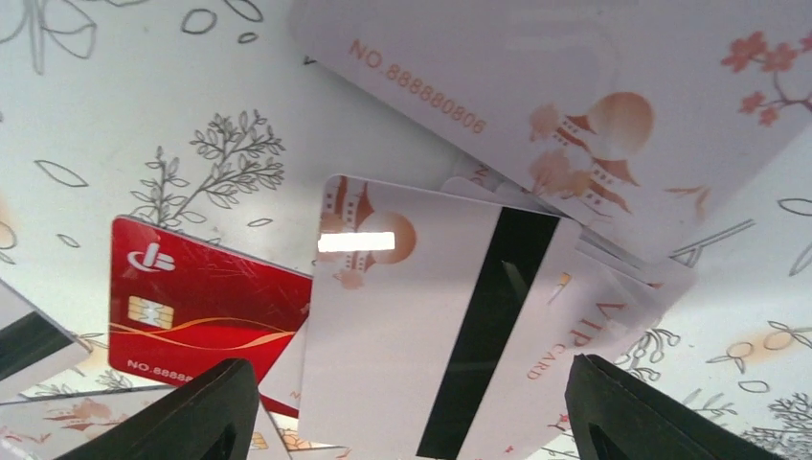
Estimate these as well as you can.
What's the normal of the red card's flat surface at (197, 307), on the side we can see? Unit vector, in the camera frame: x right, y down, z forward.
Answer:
(-0.03, 0.49, -0.87)
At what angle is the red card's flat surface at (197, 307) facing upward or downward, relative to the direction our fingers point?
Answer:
4° downward
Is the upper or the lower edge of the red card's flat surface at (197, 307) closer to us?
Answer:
The upper edge
